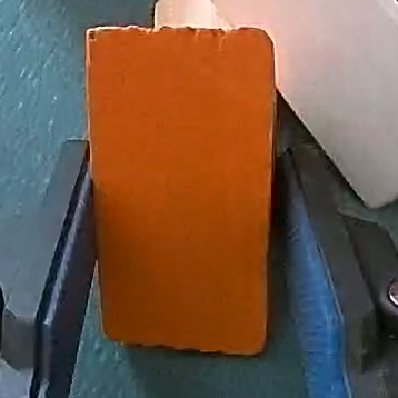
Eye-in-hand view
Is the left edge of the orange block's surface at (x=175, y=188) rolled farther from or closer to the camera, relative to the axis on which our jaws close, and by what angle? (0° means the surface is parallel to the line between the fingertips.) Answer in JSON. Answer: {"direction": "farther", "degrees": 8}
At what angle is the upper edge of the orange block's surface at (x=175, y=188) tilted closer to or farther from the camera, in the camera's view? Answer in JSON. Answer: {"direction": "closer", "degrees": 23}
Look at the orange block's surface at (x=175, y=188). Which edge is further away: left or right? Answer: Left
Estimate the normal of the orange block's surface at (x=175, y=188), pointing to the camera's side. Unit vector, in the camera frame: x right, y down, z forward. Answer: x=-0.11, y=0.40, z=-0.91
